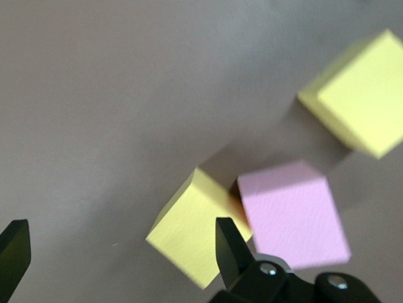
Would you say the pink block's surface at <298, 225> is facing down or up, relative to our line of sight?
down
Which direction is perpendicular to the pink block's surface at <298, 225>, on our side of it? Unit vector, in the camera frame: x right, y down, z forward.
[-0.06, 0.19, -0.98]
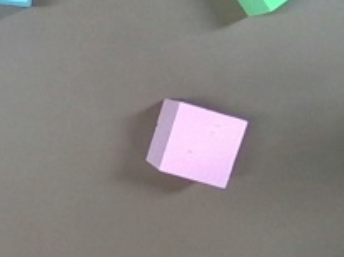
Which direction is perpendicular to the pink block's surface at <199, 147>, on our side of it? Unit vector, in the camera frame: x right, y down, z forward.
[0.19, 0.10, -0.98]
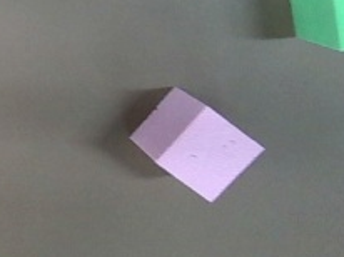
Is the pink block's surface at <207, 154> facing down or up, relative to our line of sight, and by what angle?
21 degrees down
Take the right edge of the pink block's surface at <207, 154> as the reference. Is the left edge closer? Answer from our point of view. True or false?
true
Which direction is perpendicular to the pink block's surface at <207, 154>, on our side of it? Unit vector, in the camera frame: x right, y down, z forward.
[0.34, 0.30, -0.89]
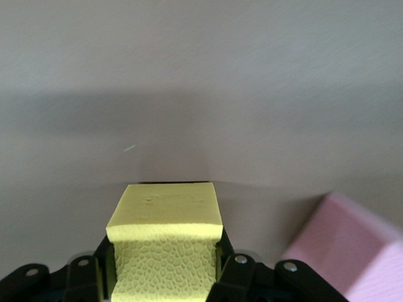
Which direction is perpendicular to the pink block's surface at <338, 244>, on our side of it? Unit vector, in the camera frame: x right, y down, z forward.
[-0.85, -0.51, -0.15]
